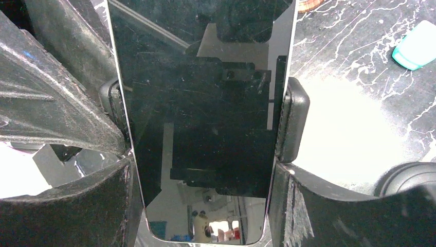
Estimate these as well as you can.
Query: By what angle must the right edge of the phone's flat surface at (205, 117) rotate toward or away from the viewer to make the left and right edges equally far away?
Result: Turn it away from the viewer by 8°.
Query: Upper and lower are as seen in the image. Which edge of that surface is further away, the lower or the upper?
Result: Lower.
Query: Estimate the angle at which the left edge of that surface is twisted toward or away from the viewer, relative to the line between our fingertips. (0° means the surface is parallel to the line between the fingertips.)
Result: Away by 5°.
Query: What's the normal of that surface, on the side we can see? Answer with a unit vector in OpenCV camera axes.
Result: [-0.08, 0.41, -0.91]
